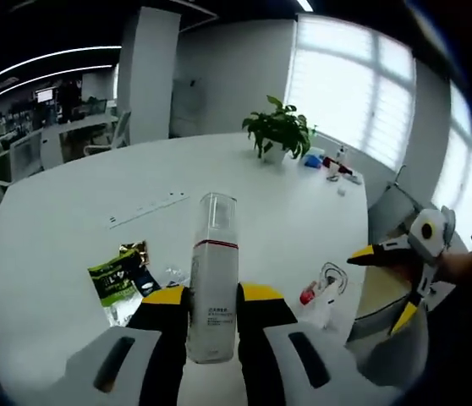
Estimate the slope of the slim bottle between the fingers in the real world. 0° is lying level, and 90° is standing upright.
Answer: 25°
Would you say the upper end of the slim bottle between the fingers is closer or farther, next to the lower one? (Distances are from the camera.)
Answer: farther
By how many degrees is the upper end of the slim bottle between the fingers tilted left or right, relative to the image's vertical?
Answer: right by 3°
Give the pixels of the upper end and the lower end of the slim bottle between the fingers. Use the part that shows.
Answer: (x=218, y=193) and (x=209, y=364)
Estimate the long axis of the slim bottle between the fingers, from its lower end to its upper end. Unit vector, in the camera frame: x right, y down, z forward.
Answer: [-0.02, -0.86, 0.51]
